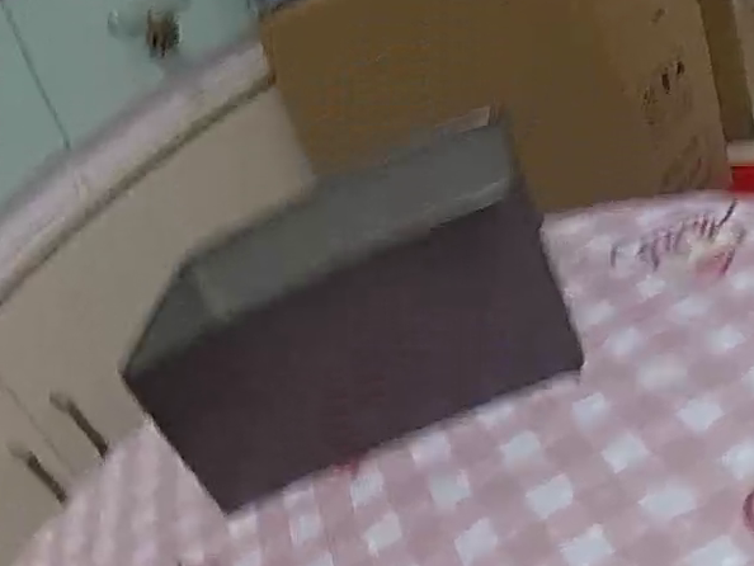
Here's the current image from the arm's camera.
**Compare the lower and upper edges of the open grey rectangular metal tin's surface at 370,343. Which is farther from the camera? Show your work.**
Normal (right, down, forward): [-0.06, 0.44, -0.90]
Result: The lower edge

